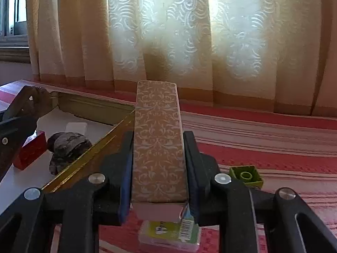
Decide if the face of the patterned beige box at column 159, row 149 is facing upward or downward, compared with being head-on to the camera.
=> Up
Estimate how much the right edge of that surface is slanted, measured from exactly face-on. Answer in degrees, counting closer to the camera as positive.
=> -1
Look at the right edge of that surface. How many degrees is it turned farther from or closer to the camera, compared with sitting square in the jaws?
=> 0 degrees
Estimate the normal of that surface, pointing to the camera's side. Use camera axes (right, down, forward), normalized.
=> x=0.04, y=-0.60, z=-0.80
